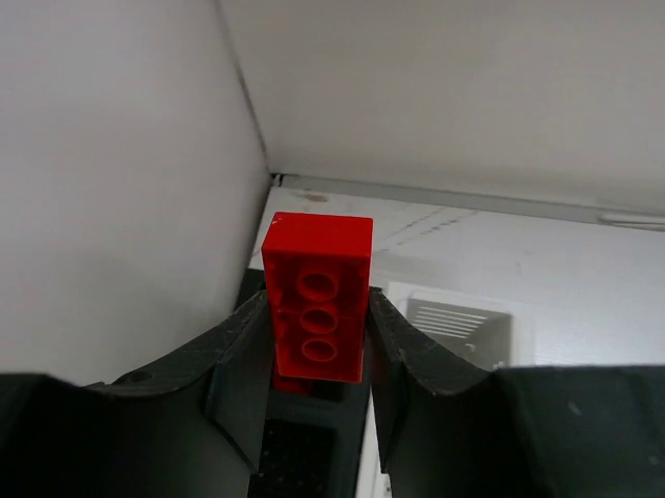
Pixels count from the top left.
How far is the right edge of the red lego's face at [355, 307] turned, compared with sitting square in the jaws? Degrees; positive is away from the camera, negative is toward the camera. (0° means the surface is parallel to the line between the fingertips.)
-5

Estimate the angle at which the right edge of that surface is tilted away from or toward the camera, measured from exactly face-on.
toward by 4 degrees

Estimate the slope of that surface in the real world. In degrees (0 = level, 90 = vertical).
62 degrees

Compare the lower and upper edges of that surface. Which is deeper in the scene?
lower

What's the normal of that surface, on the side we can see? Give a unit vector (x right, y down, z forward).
x=-0.10, y=0.57, z=-0.81

